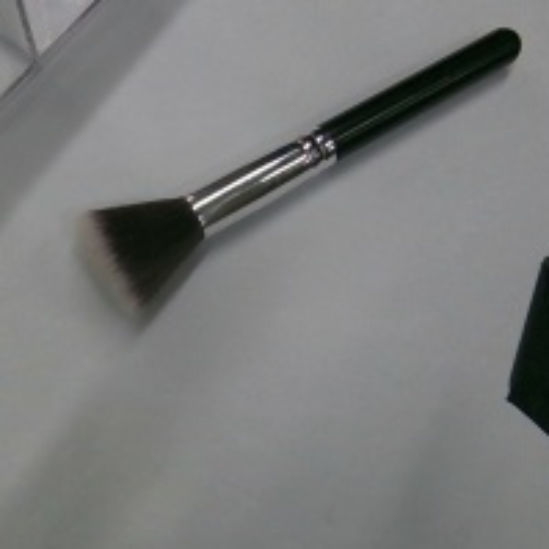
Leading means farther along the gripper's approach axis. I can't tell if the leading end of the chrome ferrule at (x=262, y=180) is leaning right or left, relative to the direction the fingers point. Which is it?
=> right
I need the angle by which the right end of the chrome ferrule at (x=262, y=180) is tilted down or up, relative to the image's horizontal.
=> 28° up
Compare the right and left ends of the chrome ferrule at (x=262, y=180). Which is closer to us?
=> the left end
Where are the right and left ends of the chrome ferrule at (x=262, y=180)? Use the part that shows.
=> (x=332, y=142) and (x=195, y=216)
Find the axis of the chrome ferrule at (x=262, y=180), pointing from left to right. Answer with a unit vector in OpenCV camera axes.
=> x=0.80, y=-0.47, z=0.38
